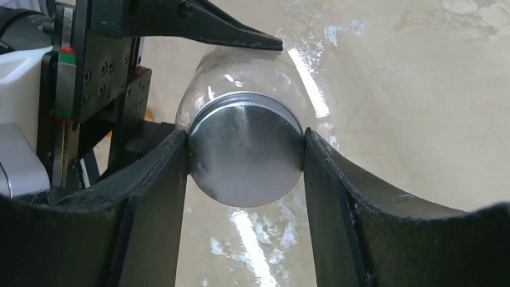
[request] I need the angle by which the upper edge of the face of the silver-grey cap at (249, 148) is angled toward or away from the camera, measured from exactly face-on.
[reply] toward the camera by 29 degrees
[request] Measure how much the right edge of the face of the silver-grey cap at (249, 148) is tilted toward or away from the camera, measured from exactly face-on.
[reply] toward the camera by 1 degree
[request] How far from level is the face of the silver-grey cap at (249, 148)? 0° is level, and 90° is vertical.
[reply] 37 degrees
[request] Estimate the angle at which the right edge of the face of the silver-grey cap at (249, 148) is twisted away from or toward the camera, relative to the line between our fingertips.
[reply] 0 degrees
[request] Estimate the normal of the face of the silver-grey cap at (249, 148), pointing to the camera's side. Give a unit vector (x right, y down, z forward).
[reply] [0.00, 0.47, -0.88]
